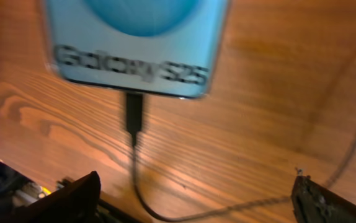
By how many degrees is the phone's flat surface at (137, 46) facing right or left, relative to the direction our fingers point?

Right by 2°

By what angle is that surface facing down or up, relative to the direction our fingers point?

0°

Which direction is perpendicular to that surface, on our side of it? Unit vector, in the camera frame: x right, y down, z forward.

x=-0.05, y=0.42, z=-0.91

